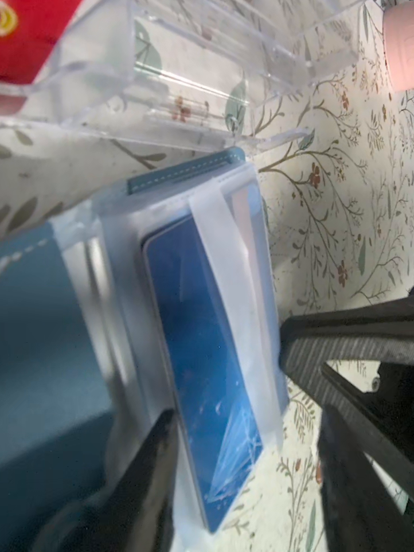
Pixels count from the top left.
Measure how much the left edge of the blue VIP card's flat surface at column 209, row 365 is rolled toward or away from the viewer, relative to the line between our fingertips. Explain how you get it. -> Normal (right, down, forward): x=0.68, y=0.15, z=-0.71
Line between the fingertips: x=1.00, y=0.00, z=-0.09
Result: toward the viewer by 48°
